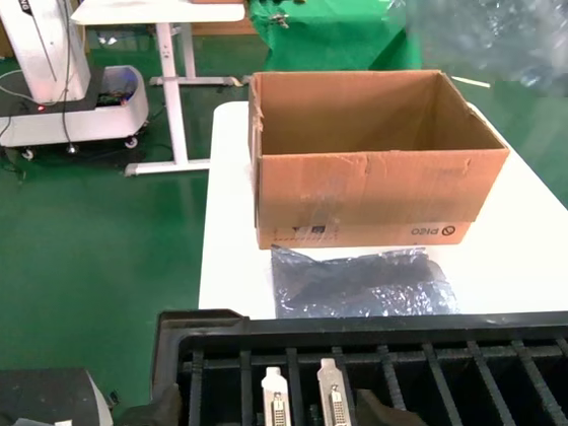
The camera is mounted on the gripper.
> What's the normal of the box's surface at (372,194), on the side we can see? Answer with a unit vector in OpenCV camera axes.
[0.10, 0.68, -0.73]
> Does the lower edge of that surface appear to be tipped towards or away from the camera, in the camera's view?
Away
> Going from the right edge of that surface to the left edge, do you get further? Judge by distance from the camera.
Nope
